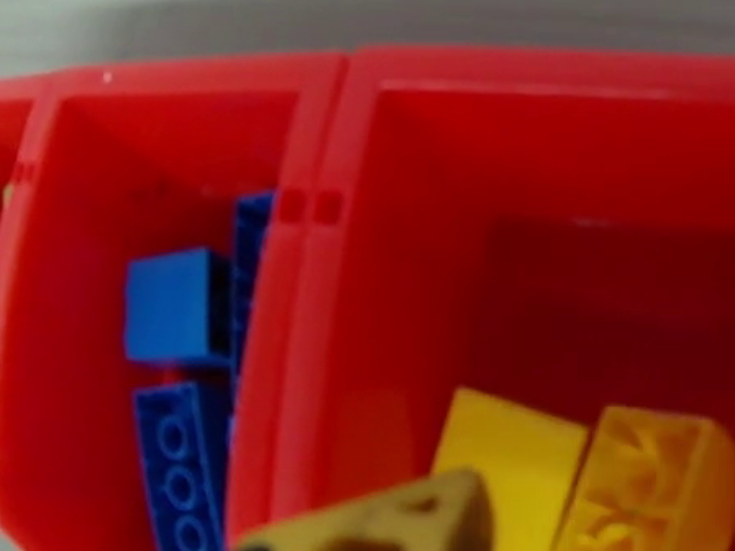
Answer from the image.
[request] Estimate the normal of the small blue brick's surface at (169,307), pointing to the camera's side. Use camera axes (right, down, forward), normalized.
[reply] [-0.45, -0.23, -0.86]
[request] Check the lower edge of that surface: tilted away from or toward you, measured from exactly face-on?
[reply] Toward.
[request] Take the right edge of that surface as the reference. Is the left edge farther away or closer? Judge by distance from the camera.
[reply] Farther away.
